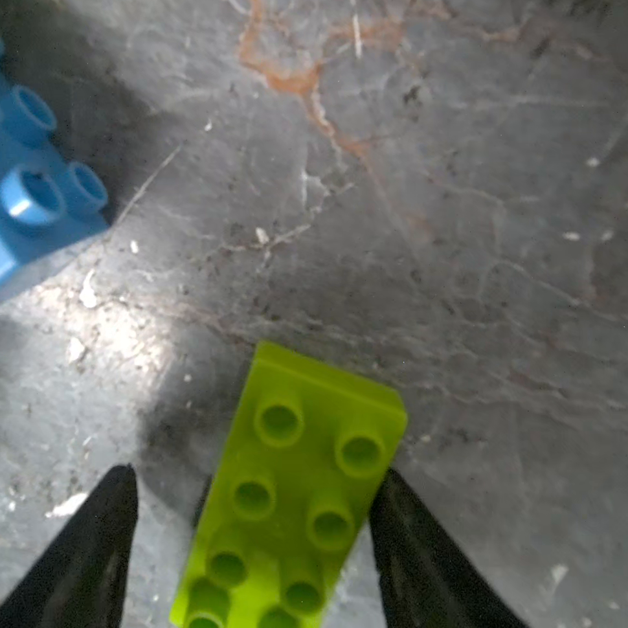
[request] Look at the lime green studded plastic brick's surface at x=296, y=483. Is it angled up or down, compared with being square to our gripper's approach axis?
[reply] up
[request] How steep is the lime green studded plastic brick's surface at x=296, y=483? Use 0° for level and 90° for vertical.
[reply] 3 degrees
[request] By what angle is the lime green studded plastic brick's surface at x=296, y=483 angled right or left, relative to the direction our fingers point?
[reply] left by 6 degrees
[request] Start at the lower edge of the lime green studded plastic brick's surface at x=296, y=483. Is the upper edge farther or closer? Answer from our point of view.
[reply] closer
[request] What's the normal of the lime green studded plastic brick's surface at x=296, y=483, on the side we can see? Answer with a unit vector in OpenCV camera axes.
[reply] x=0.03, y=0.29, z=-0.96
